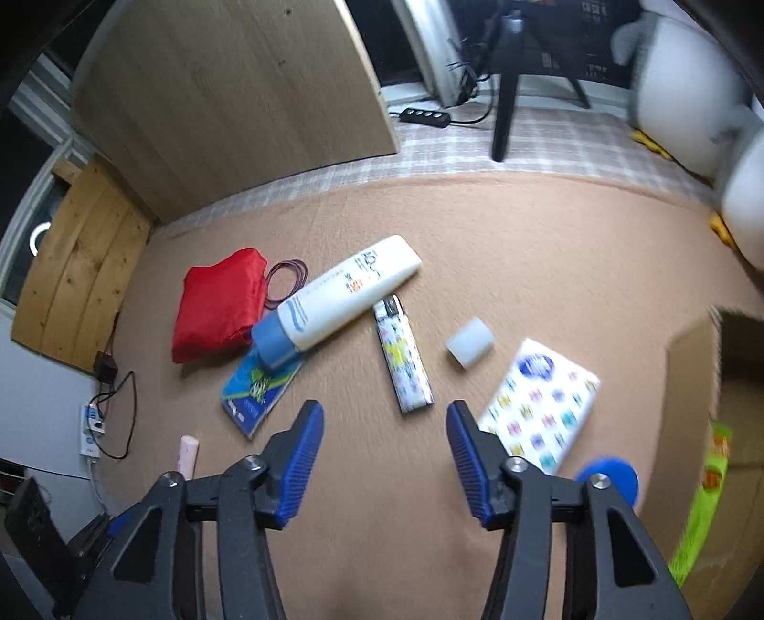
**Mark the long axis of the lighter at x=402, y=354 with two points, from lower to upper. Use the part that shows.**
x=419, y=410 and x=384, y=298

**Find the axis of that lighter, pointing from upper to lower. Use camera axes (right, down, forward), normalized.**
(0.26, 0.84, -0.48)

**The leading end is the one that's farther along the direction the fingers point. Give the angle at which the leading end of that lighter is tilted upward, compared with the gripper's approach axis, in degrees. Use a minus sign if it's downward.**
50

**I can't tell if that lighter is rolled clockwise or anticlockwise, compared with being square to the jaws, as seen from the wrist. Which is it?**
anticlockwise

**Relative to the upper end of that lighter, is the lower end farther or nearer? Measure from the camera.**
nearer

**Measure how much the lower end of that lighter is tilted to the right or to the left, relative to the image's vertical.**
right by 17°

